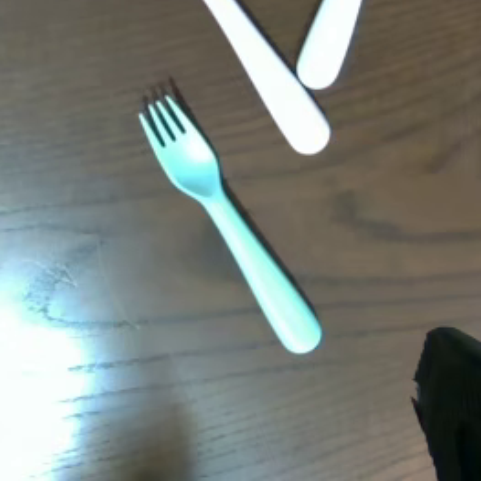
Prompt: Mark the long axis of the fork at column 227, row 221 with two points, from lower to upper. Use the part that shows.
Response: column 311, row 350 and column 149, row 102

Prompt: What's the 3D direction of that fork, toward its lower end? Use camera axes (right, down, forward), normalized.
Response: (0.50, 0.78, 0.37)

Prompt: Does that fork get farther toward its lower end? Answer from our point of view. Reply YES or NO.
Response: YES

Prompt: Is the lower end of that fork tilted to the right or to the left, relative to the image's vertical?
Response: To the right.

